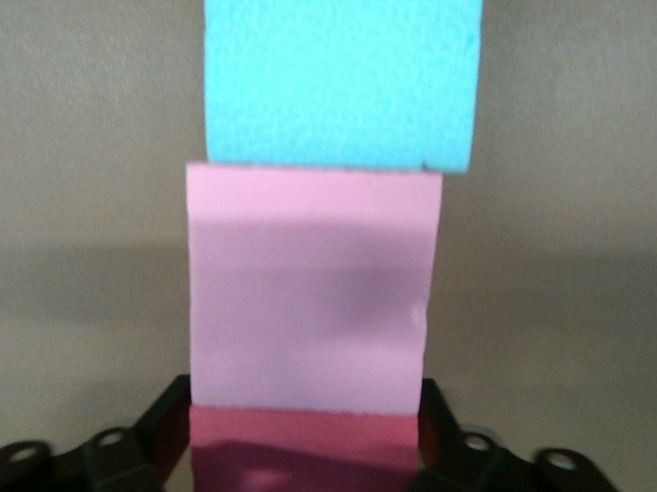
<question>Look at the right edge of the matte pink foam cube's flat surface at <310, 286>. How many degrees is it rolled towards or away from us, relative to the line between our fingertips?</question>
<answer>1° towards us</answer>
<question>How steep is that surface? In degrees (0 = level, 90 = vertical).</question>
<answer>1°</answer>
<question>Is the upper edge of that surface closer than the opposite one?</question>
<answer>Yes</answer>
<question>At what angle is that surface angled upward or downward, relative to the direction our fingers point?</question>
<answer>7° downward</answer>
